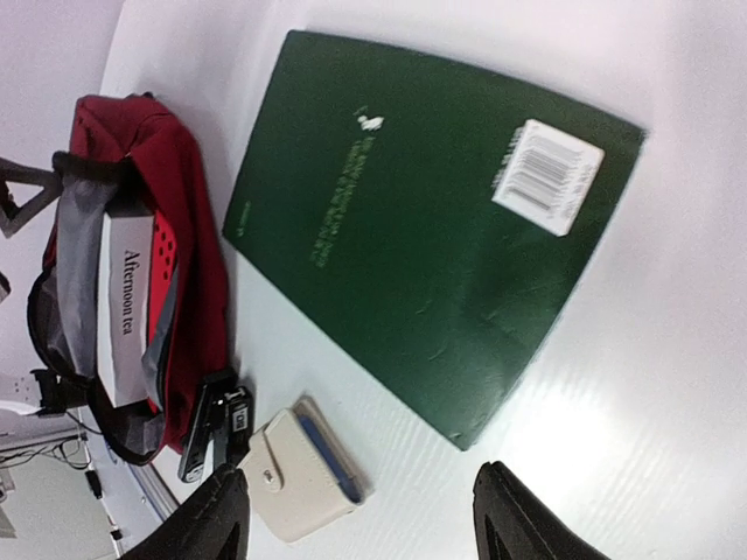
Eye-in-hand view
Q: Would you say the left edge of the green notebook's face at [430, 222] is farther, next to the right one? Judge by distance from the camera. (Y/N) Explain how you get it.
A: Normal (right, down, forward): (-0.61, 0.05, -0.79)
Result: Y
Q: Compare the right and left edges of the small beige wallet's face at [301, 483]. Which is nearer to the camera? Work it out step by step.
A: Normal (right, down, forward): (-0.60, 0.05, -0.80)
Result: the right edge
